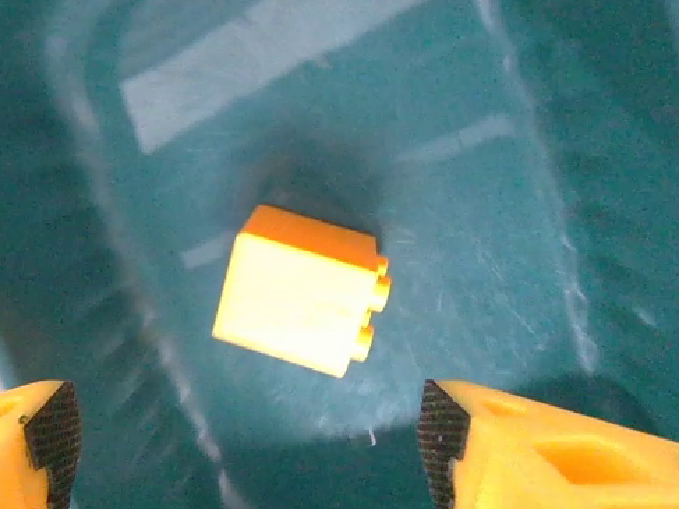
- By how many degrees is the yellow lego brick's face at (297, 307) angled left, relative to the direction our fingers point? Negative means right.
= 11
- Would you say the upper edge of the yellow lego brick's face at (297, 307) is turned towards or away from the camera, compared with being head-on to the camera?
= Towards.
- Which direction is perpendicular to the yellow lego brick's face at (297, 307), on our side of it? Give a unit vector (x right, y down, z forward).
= x=-0.02, y=0.29, z=-0.96
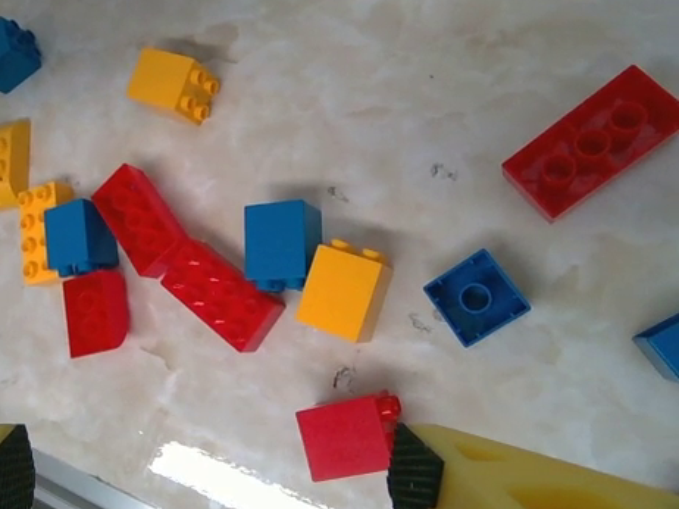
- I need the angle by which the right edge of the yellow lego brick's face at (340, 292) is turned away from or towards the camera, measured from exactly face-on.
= Towards by 15°.
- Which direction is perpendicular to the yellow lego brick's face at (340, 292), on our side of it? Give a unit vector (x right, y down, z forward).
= x=-0.25, y=-0.10, z=-0.96
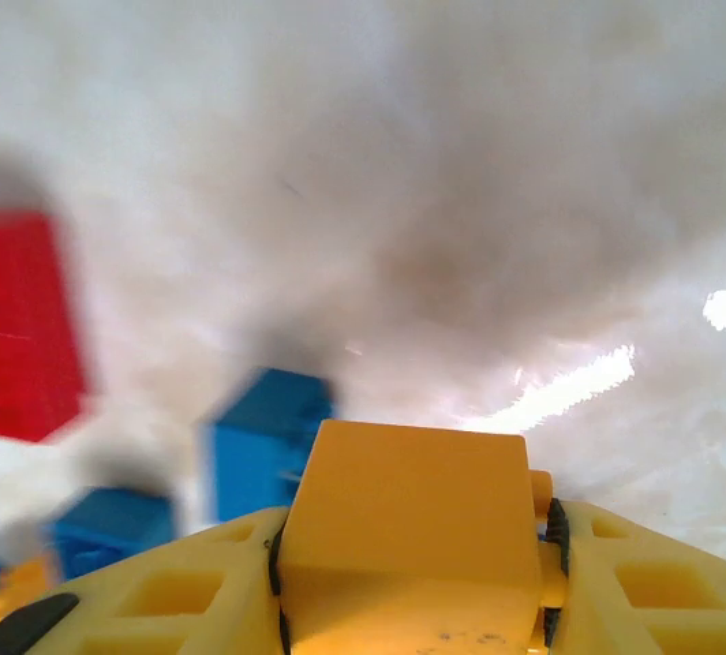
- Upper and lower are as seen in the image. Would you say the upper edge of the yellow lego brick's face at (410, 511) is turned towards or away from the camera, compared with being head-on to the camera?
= Away.
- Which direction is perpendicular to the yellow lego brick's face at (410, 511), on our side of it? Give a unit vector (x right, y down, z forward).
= x=-0.03, y=-0.82, z=-0.57
